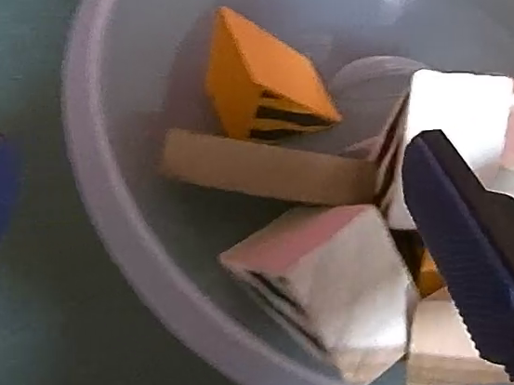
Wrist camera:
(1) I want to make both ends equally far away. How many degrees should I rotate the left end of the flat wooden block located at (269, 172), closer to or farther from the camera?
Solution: Turn it farther from the camera by 7°
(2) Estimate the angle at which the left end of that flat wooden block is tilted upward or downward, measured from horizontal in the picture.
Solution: Upward by 10°
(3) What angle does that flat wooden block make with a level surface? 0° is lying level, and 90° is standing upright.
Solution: 1°
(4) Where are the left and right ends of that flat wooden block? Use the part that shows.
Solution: (160, 152) and (378, 188)
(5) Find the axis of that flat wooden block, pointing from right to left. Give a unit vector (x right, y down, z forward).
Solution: [-0.98, -0.18, -0.10]
